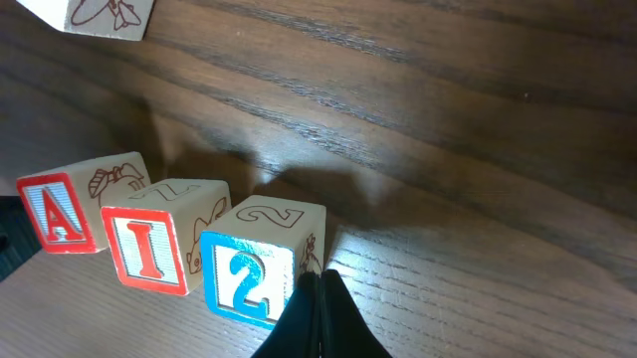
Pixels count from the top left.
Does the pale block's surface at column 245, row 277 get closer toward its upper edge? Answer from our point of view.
yep

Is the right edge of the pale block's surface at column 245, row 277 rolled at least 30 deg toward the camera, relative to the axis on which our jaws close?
nope

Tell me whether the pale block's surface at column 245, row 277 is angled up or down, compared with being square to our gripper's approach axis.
up

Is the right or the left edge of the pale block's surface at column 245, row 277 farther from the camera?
left

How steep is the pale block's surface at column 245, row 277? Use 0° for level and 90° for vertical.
2 deg

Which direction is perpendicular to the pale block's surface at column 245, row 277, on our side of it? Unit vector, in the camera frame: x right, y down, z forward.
(-0.29, 0.27, -0.92)

